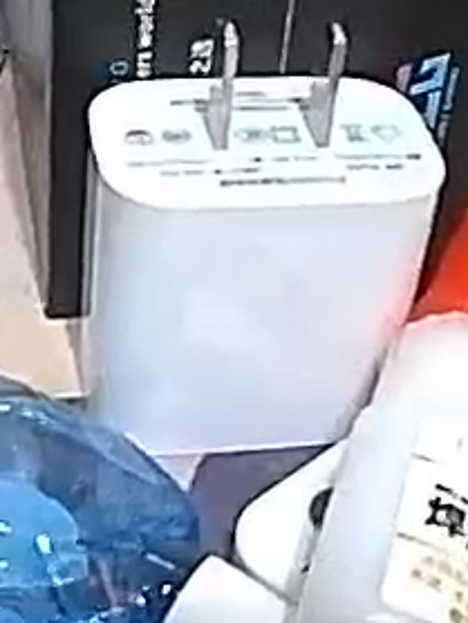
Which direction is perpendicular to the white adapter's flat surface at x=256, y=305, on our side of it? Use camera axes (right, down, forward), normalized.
[0.20, 0.62, -0.76]
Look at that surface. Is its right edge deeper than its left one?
yes
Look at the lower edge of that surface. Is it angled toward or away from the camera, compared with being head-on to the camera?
away from the camera
